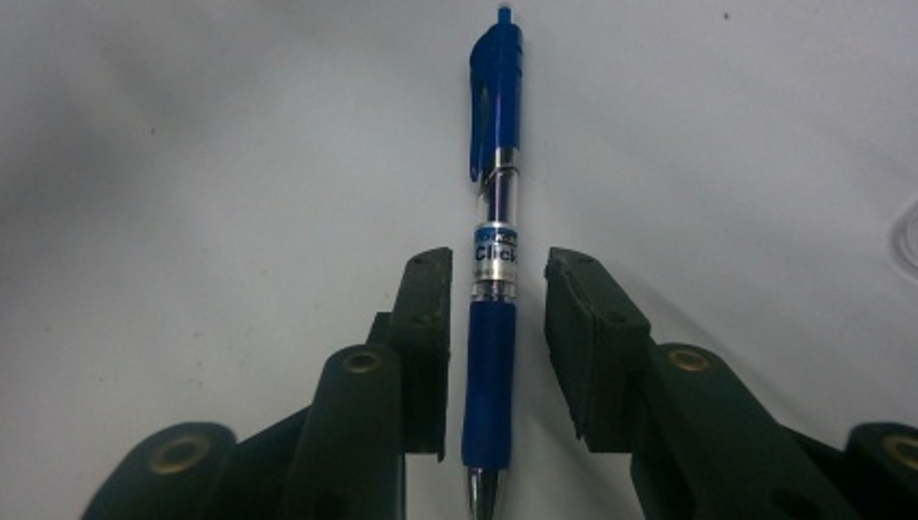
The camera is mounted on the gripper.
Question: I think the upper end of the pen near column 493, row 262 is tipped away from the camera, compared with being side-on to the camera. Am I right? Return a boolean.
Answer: true

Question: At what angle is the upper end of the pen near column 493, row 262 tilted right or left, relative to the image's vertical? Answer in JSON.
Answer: {"direction": "right", "degrees": 1}

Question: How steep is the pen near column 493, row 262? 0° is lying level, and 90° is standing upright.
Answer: 0°

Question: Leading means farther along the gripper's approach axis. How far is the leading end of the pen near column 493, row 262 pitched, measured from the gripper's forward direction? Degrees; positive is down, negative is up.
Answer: -56

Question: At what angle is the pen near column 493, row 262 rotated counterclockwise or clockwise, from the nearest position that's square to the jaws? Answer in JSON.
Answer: {"direction": "clockwise", "degrees": 3}

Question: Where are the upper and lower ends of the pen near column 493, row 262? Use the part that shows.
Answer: column 498, row 7 and column 487, row 519

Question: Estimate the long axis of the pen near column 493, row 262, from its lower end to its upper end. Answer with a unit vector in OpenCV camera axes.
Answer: x=0.04, y=-0.96, z=0.28

